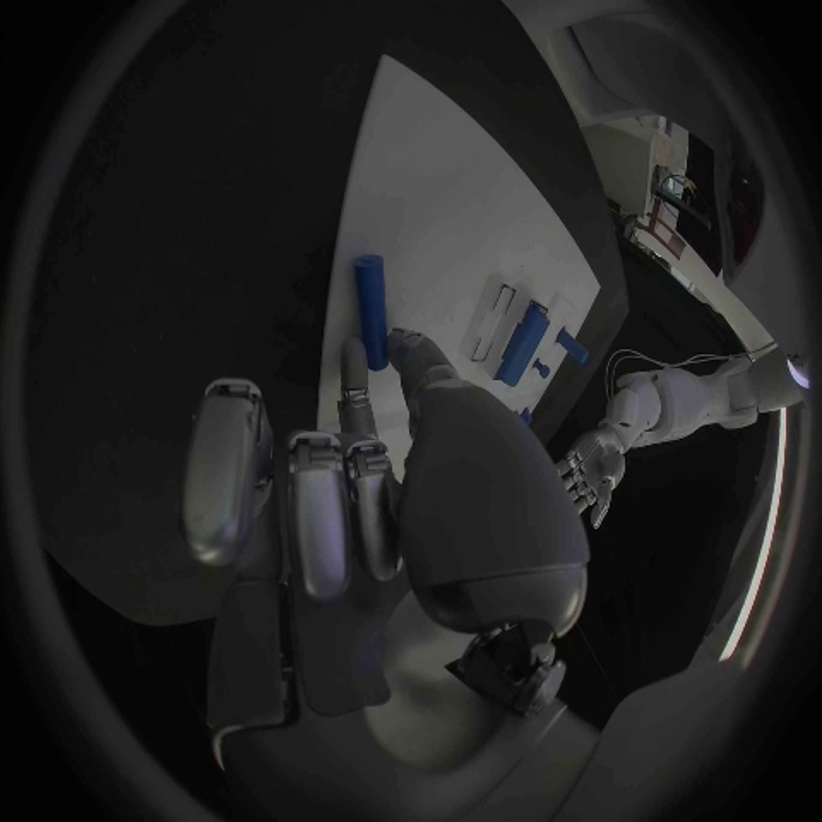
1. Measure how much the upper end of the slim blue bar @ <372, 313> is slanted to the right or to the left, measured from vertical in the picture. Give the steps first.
Ends: upper <367, 255>; lower <378, 370>
Result: 6° to the left.
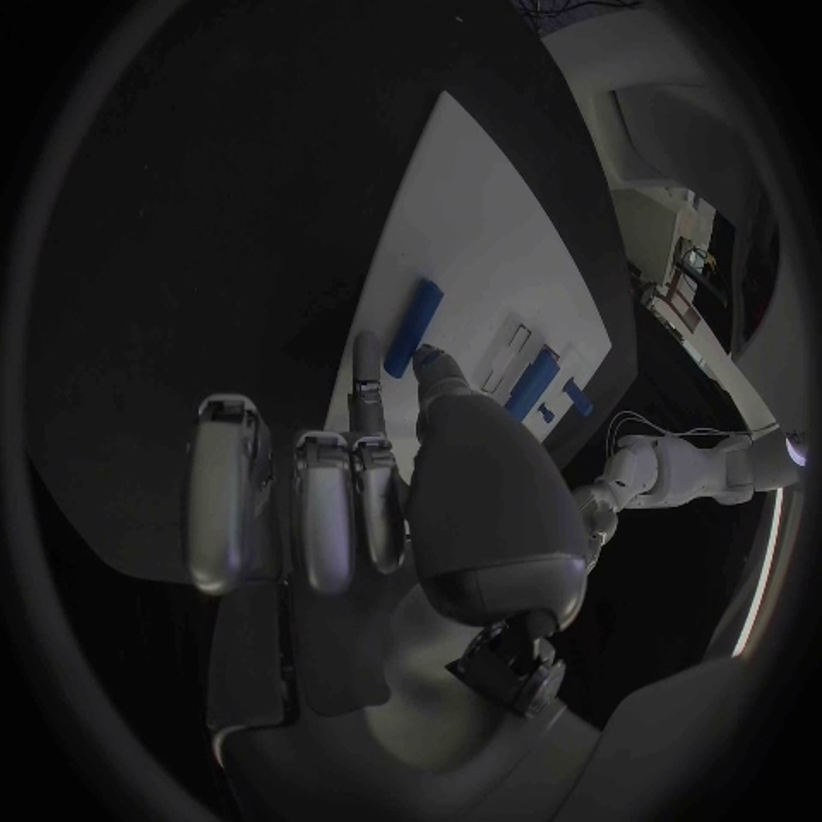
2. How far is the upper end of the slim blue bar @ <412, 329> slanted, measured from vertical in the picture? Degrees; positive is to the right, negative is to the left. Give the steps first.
Ends: upper <434, 283>; lower <391, 375>
Result: 25
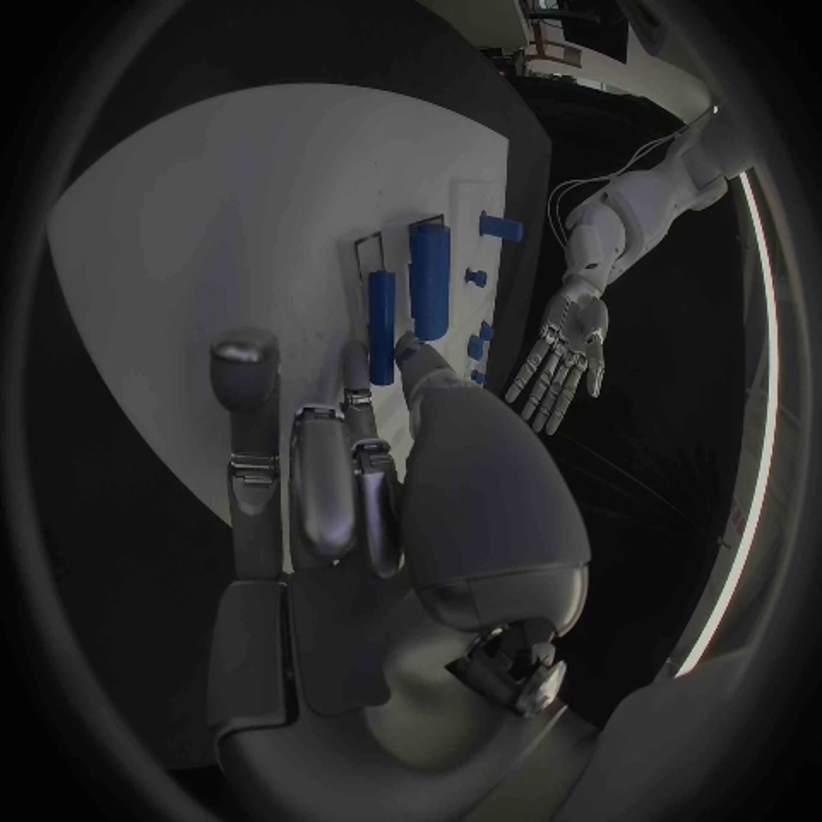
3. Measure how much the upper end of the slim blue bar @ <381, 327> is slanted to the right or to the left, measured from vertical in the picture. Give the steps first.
Ends: upper <382, 269>; lower <381, 384>
Result: 1° to the right.
